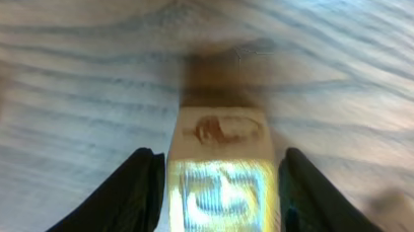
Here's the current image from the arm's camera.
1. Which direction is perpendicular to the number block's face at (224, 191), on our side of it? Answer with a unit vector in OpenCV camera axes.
x=0.01, y=0.21, z=-0.98
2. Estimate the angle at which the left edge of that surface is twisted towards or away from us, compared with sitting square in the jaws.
Towards by 1°
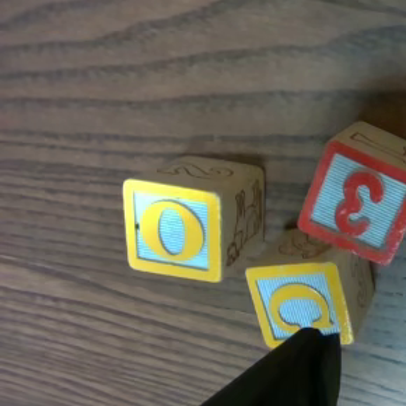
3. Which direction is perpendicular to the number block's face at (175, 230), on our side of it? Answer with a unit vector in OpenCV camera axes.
x=-0.50, y=0.32, z=-0.80
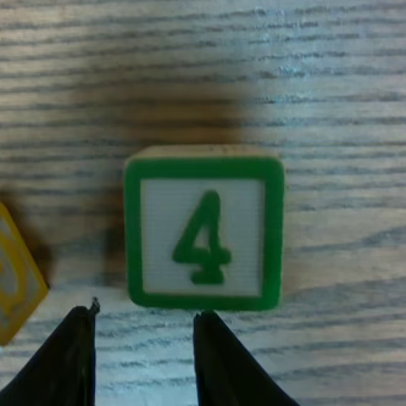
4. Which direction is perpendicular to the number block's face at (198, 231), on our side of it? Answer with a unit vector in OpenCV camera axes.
x=0.01, y=0.25, z=-0.97
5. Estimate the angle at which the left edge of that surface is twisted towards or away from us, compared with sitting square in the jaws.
Away by 6°
